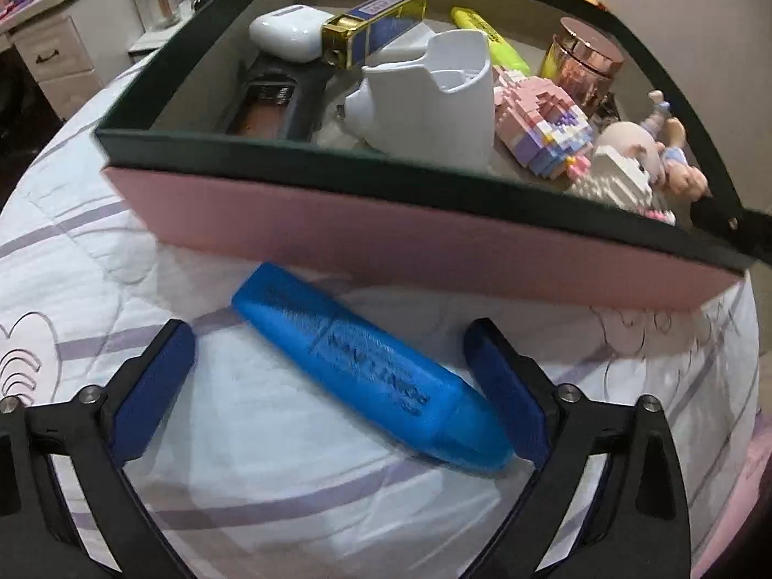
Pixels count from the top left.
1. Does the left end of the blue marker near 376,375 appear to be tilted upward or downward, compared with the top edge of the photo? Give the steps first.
Ends: left 248,277; right 510,458
Result: up
